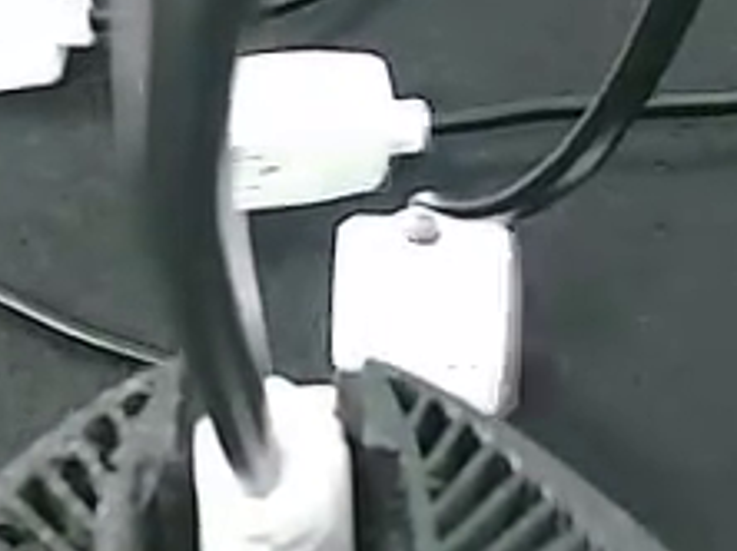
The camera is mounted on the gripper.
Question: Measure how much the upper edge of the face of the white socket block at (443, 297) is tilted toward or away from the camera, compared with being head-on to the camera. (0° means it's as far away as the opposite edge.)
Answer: 7 degrees away from the camera

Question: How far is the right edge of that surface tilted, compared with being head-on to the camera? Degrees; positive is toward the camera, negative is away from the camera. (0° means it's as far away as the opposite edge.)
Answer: 1

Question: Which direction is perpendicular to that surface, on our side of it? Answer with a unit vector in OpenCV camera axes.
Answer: x=-0.06, y=-0.14, z=-0.99

